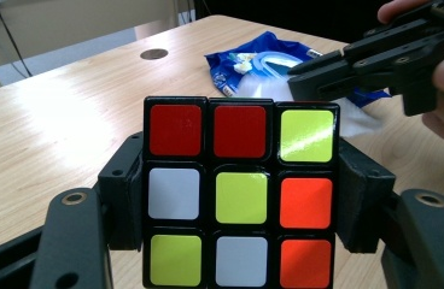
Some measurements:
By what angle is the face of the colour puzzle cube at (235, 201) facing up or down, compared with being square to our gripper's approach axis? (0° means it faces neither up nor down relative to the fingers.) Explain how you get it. Normal (right, down, forward): (0.02, 0.06, -1.00)
Fingers: (-0.06, -0.30, 0.95)
Result: Up by 14 deg.
